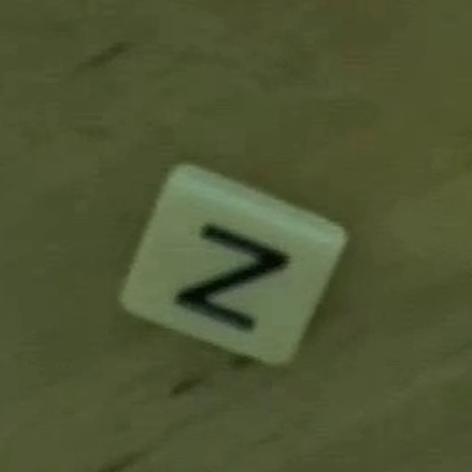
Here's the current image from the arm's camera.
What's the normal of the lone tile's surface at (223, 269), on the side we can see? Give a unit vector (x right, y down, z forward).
(-0.27, 0.45, -0.85)
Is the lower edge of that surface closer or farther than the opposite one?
farther
